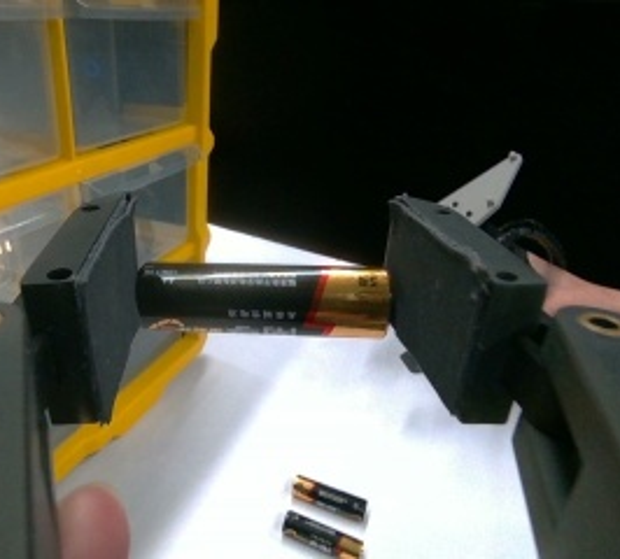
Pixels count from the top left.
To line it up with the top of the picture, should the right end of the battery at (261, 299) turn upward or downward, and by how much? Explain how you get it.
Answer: Ends: right (388, 303); left (137, 295)
Result: turn it 2 degrees upward
